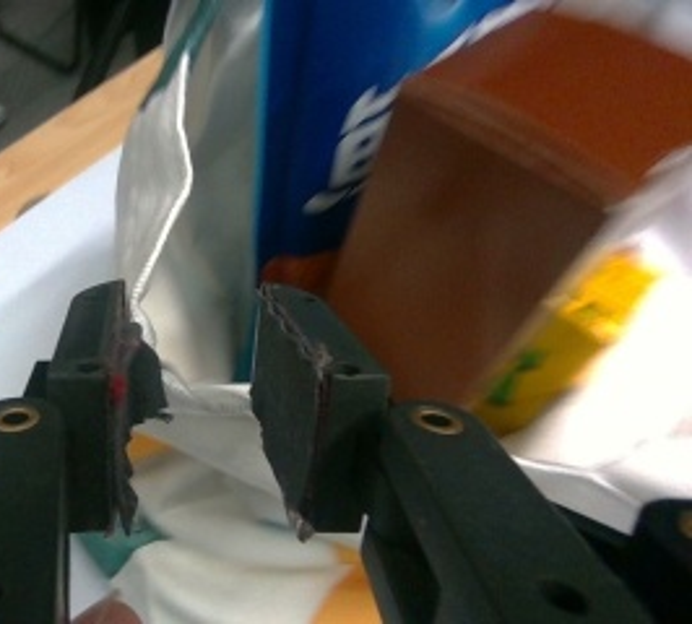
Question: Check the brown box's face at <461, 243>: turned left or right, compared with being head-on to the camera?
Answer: Left.

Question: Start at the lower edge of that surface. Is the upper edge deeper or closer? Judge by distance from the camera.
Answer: Closer.

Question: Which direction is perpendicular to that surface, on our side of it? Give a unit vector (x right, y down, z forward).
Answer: (-0.59, 0.45, -0.67)

